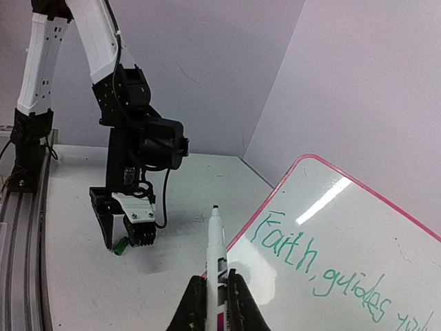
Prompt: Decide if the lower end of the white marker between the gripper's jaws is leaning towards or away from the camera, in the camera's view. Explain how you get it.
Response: Ends: lower x=216, y=330; upper x=216, y=205
Axis, upper to lower (right, down, forward): x=0.01, y=0.45, z=-0.89
Result: Towards

